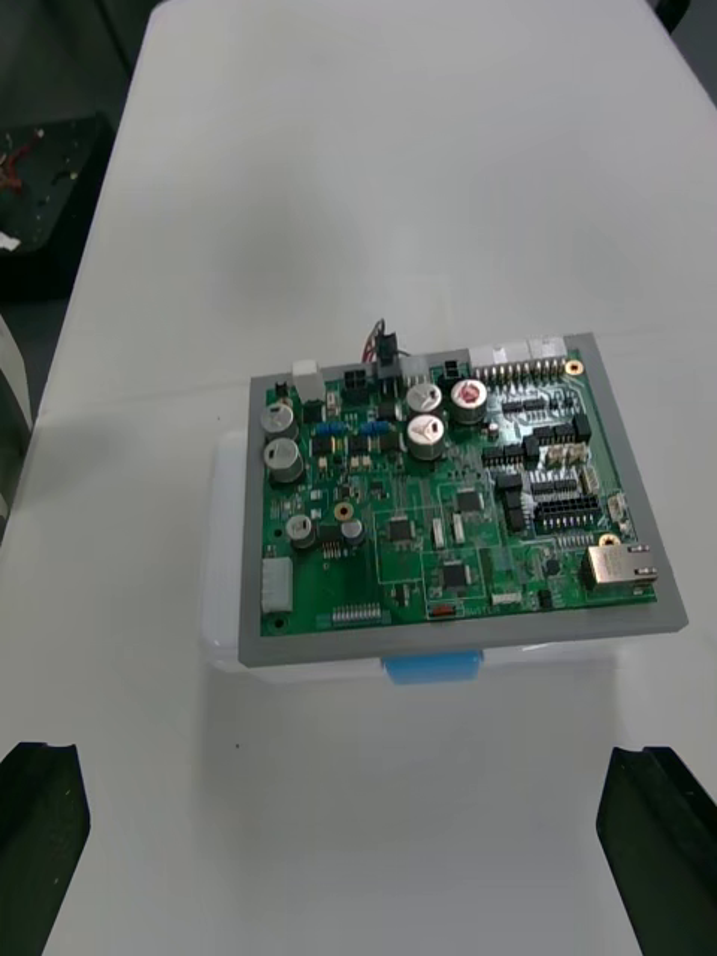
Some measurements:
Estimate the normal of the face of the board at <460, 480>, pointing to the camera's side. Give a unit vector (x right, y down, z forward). [-0.15, -0.46, -0.87]
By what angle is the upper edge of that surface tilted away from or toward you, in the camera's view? Away by 27°
